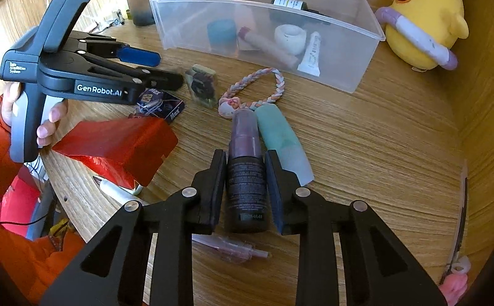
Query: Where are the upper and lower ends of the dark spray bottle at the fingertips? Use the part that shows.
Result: (244,108) and (246,233)
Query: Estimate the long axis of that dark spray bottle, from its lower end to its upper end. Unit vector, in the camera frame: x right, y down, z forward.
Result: [-0.02, -0.82, 0.57]
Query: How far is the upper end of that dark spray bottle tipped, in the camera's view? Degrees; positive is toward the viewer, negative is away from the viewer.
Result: -33
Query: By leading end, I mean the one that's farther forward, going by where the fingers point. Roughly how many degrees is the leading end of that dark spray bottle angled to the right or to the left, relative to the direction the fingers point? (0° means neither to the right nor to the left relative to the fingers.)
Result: 0°
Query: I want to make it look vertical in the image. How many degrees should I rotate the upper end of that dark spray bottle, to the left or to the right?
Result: turn it to the right by 1°
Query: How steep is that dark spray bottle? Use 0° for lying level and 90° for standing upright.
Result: 8°
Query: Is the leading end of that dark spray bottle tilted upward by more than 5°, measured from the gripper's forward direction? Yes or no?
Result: yes
